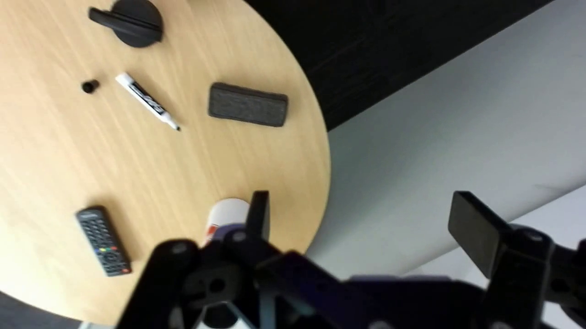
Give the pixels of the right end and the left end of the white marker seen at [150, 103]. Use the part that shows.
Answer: [179, 130] and [118, 74]
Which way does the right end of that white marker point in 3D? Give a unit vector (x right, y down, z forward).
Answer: [0.61, 0.65, 0.44]
